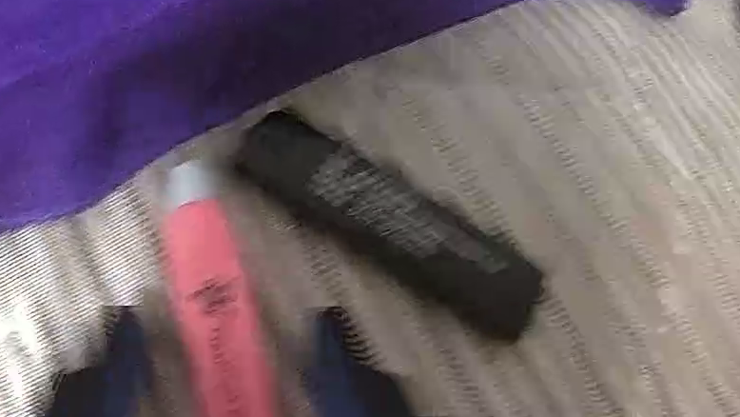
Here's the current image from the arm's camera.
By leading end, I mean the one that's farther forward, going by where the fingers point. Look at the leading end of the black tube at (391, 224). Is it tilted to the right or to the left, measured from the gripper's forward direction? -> left
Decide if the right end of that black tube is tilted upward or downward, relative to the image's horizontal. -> down
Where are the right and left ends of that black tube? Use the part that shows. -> (535, 316) and (244, 134)
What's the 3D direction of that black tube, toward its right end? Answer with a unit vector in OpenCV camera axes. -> x=0.85, y=0.52, z=-0.02
